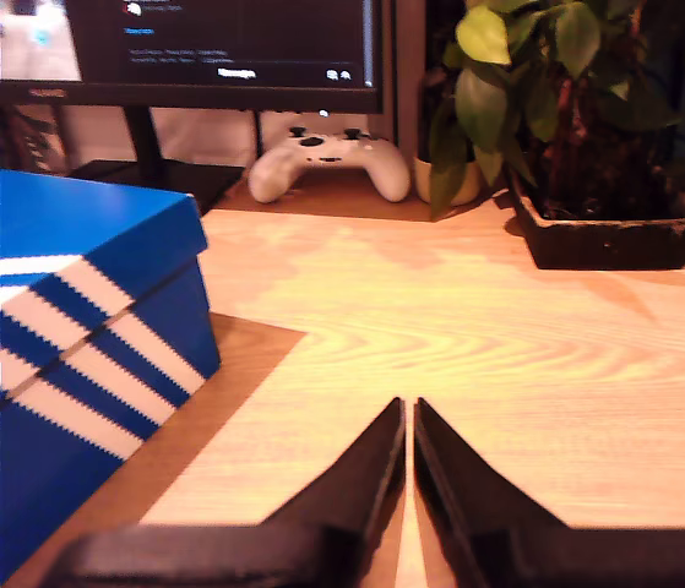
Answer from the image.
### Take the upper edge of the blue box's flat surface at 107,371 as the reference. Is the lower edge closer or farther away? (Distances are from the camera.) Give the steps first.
Normal (right, down, forward): x=0.91, y=0.22, z=-0.36
Result: Farther away.

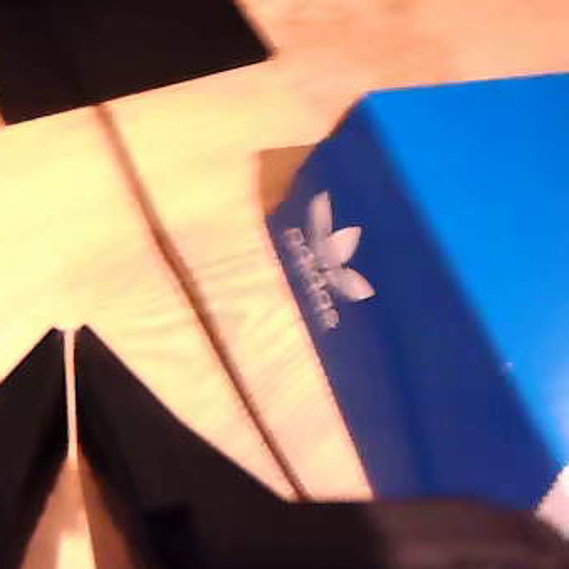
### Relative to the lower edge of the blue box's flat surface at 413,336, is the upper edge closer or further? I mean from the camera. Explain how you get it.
Normal (right, down, forward): x=-0.87, y=0.14, z=-0.47
Result: Closer.

